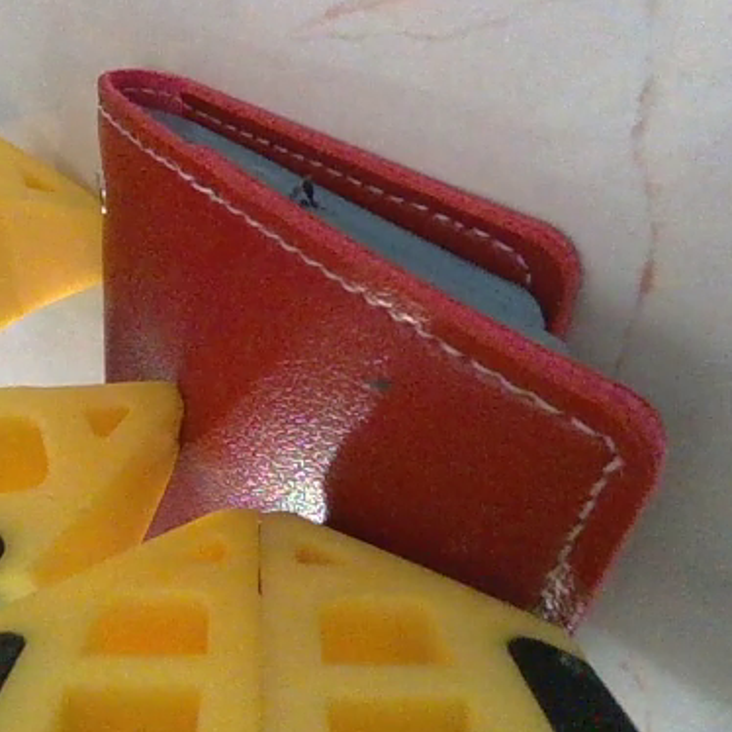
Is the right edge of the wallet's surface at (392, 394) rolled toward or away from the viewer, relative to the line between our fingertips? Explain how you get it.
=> Normal (right, down, forward): [-0.65, 0.36, -0.67]
Line between the fingertips: [0.99, 0.00, 0.13]
Result: Toward.
